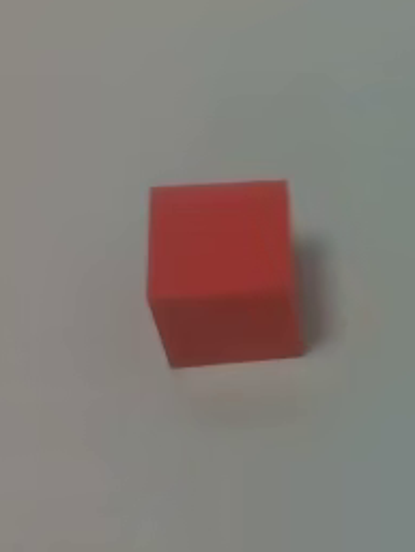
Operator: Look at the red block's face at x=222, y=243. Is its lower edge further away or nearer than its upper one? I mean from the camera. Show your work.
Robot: Normal (right, down, forward): x=-0.12, y=-0.56, z=-0.82
Result: Nearer
